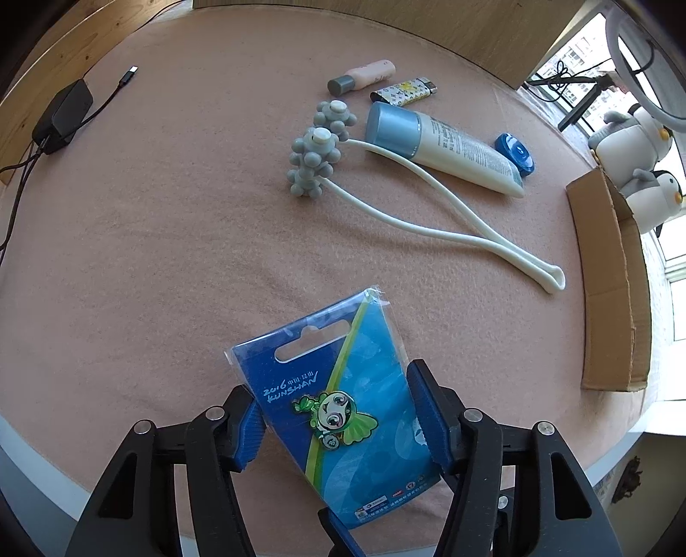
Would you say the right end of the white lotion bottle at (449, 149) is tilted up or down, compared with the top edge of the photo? Down.
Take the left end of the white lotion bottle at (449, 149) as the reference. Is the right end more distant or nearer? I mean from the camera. More distant.
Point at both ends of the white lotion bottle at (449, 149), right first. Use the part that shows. (526, 189) and (366, 120)
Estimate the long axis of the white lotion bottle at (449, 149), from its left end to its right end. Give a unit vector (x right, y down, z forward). [0.96, 0.12, 0.26]
